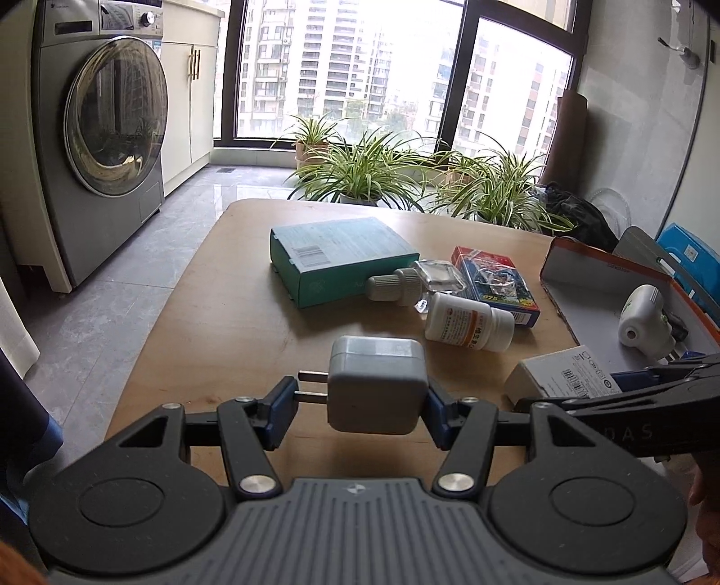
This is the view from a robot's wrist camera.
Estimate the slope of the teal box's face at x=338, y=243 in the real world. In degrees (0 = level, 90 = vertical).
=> 1 degree
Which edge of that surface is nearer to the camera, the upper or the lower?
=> Lower
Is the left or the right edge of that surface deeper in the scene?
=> Right
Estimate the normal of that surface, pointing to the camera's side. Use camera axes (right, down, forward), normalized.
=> x=0.14, y=-0.79, z=-0.60
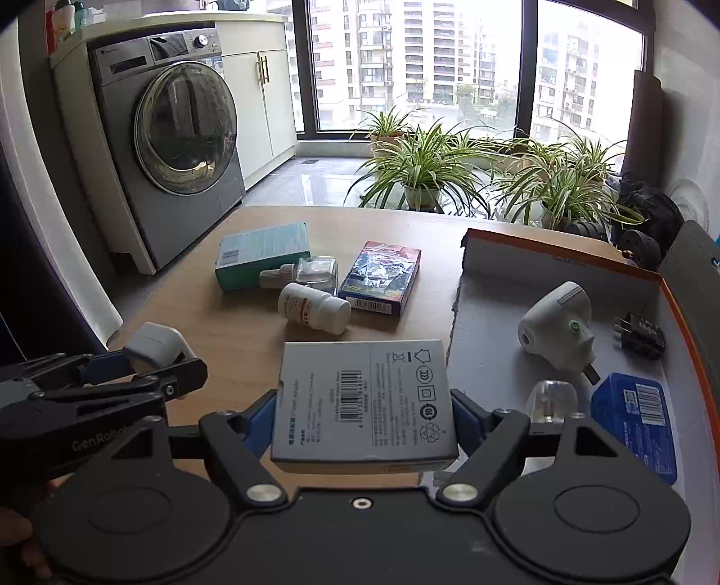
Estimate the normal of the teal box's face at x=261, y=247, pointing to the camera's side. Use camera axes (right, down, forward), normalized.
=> x=-0.05, y=-0.75, z=-0.66
